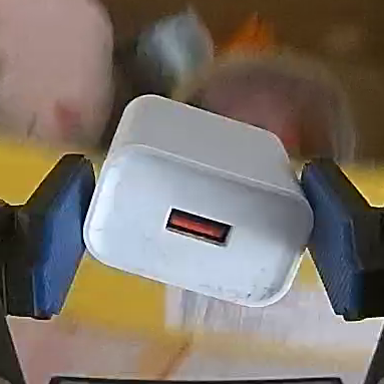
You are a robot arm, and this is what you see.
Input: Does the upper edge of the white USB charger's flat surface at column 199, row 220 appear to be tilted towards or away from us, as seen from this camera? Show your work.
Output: Normal (right, down, forward): [0.00, 0.38, -0.92]
Result: towards
